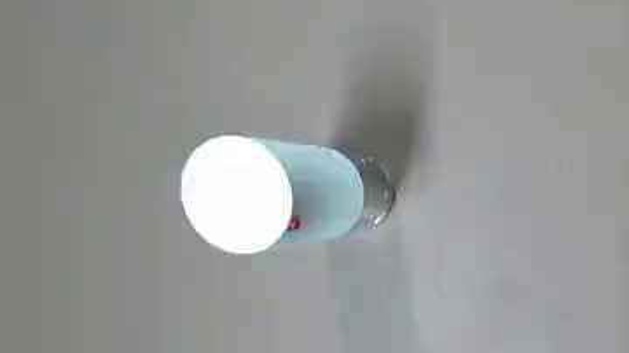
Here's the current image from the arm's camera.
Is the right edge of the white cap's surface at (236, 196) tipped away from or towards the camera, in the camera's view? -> towards
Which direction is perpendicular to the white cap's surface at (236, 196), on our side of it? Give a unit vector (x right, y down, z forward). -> x=-0.43, y=-0.02, z=-0.90
